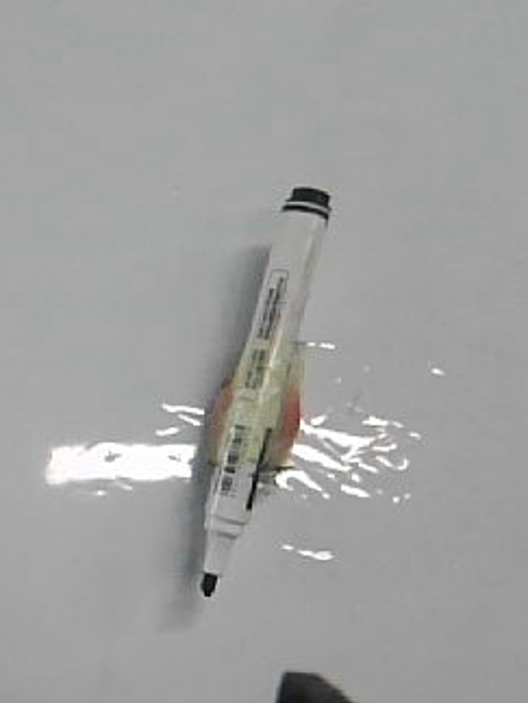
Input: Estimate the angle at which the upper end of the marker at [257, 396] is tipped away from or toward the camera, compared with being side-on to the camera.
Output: 6 deg away
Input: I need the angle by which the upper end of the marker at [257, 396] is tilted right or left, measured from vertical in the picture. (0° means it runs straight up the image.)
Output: 14 deg right
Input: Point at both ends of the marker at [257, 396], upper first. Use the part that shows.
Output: [310, 188] and [207, 595]
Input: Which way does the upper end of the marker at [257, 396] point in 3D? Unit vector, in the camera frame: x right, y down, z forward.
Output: x=0.23, y=-0.96, z=0.15
